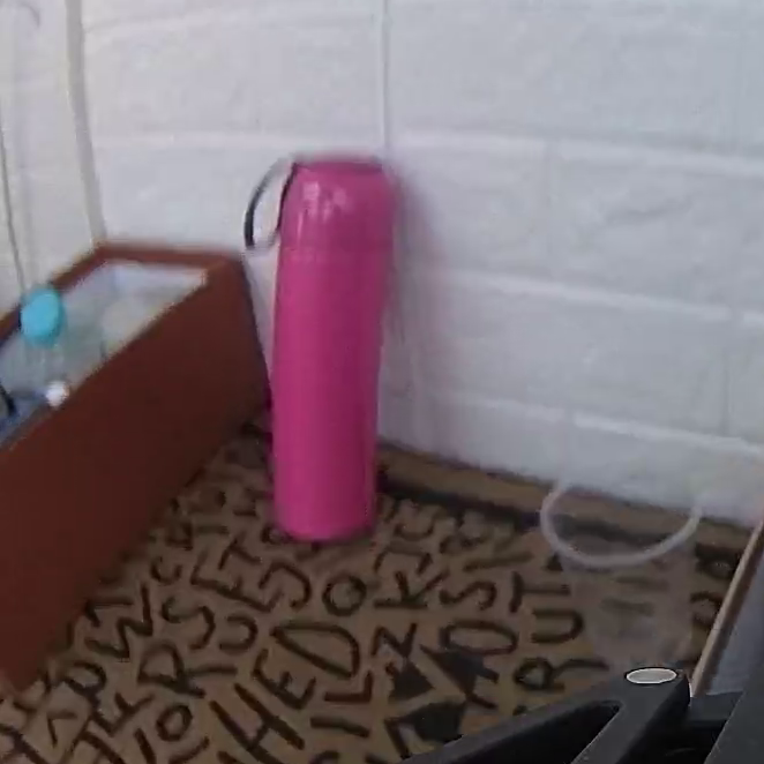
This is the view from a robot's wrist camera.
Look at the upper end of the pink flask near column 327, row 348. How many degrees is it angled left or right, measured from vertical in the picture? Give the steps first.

Ends: upper column 349, row 156; lower column 324, row 540
Result: Right by 4 deg

